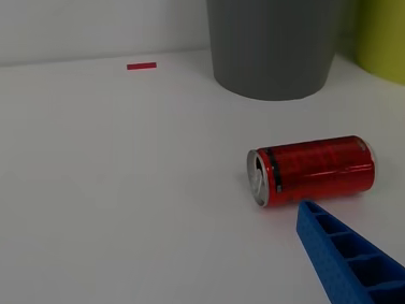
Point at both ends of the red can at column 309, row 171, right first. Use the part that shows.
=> column 374, row 160 and column 249, row 182
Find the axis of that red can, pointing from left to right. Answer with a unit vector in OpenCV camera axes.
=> x=0.97, y=-0.17, z=0.19
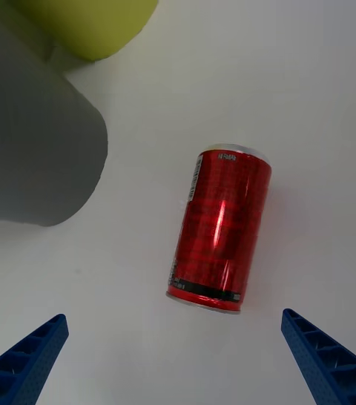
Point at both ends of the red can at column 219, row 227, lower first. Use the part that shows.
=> column 203, row 306 and column 236, row 145
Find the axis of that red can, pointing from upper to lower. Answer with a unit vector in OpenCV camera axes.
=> x=-0.21, y=0.96, z=-0.19
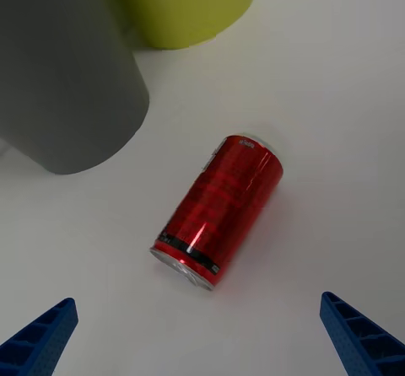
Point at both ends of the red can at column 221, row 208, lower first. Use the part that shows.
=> column 180, row 275 and column 262, row 140
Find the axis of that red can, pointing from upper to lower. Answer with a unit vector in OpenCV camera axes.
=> x=-0.51, y=0.79, z=-0.34
